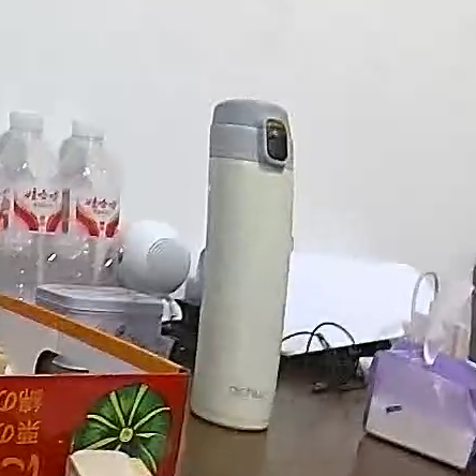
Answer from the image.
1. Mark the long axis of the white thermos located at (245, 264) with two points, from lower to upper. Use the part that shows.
(224, 428) and (251, 99)
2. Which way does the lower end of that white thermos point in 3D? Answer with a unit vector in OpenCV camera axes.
(-0.13, 0.99, 0.03)
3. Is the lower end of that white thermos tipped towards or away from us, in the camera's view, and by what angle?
Away by 3 deg
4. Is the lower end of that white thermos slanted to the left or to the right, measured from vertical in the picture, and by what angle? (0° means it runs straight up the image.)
Left by 5 deg
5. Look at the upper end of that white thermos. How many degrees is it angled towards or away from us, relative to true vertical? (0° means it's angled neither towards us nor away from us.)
0 deg
